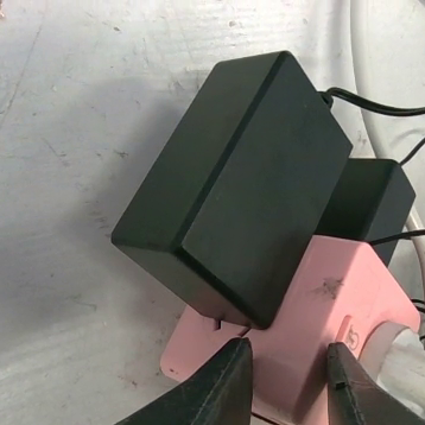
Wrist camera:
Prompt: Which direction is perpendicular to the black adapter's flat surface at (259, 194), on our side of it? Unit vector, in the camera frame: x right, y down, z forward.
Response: x=0.62, y=0.01, z=-0.78

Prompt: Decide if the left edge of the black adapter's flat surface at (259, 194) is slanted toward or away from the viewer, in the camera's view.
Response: Toward.

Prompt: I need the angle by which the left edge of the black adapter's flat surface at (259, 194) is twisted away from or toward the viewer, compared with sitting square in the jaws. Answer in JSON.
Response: {"direction": "toward", "degrees": 49}

